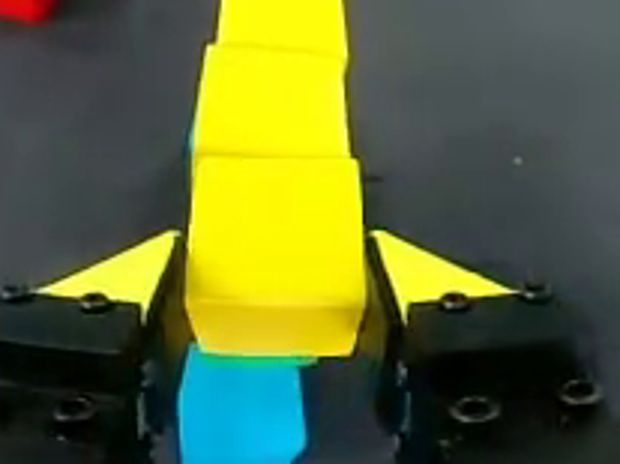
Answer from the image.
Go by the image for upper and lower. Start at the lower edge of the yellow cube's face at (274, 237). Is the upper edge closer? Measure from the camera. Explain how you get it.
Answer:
Normal (right, down, forward): x=0.08, y=-0.50, z=-0.86
Result: no
